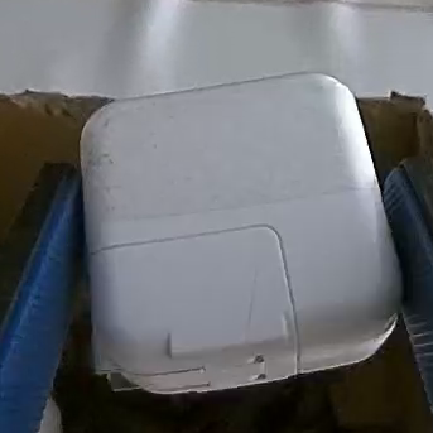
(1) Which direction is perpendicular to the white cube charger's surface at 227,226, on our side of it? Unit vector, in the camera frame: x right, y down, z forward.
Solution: [-0.05, -0.37, -0.93]
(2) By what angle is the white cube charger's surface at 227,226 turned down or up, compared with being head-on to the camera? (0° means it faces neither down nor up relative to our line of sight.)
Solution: 21° up
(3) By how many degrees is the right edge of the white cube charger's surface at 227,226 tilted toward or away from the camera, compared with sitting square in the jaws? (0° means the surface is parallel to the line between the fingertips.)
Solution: 2° toward
